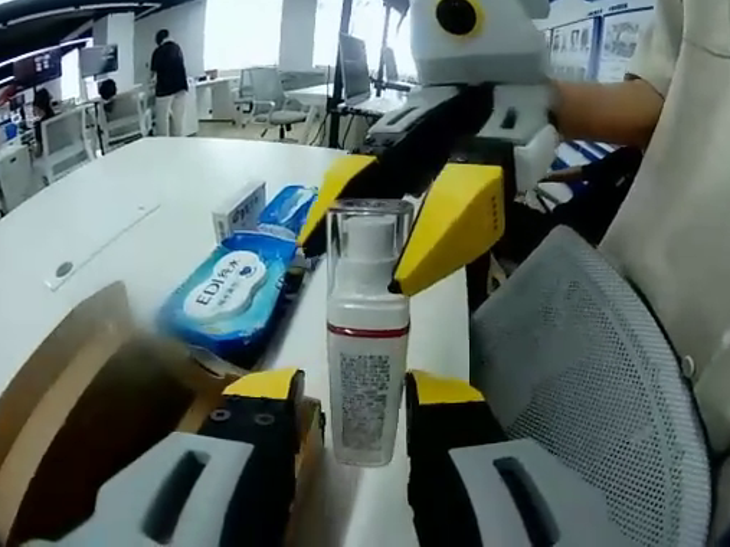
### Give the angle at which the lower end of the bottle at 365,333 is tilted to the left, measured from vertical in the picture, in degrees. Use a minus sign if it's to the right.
0

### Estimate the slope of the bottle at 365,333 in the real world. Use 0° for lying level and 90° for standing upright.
63 degrees

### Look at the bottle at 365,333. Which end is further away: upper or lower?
lower

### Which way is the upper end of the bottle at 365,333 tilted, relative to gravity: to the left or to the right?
left

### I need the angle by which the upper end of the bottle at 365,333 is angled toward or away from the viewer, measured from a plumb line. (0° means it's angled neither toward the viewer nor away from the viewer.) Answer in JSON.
{"direction": "away", "degrees": 26}

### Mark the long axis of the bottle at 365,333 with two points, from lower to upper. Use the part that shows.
365,465 and 364,200

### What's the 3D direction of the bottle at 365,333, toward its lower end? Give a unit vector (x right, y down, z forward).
x=0.01, y=0.97, z=0.24

